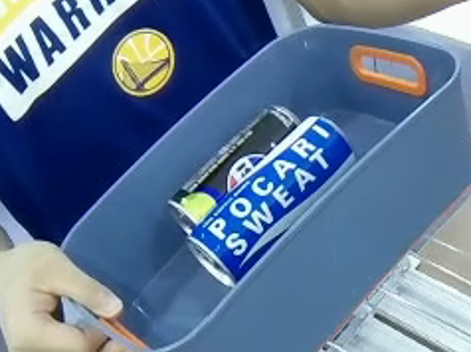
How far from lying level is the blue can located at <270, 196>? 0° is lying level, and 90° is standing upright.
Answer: 3 degrees
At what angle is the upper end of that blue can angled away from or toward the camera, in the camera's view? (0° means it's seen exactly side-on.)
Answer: Away by 15 degrees
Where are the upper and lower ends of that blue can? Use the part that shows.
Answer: <338, 128> and <204, 267>
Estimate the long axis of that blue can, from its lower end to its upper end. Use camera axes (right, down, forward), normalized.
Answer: (0.68, -0.69, 0.24)
